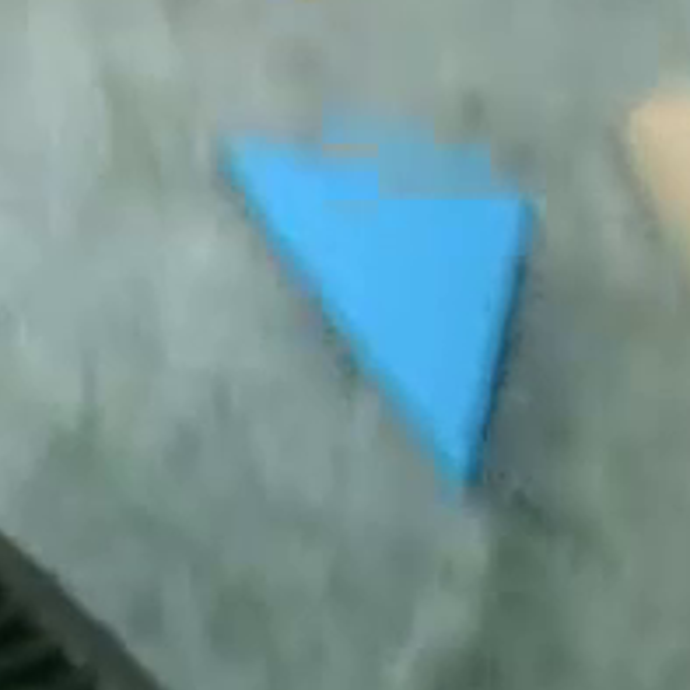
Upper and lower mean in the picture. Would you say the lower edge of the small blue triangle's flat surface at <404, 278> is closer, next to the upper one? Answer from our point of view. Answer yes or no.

Yes

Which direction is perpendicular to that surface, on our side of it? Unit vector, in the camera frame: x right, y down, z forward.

(-0.02, -0.30, -0.95)

